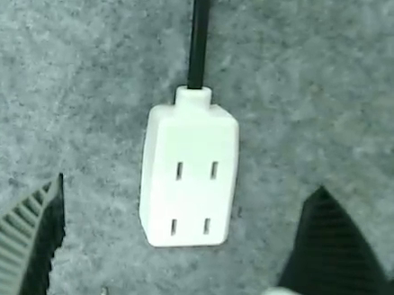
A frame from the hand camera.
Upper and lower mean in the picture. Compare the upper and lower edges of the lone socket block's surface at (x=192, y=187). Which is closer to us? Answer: Upper
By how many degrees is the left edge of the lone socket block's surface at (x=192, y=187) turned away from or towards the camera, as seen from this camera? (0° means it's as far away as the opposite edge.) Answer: Towards by 16°
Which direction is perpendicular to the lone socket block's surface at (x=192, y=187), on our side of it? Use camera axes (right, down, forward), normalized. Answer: (0.26, 0.37, -0.89)
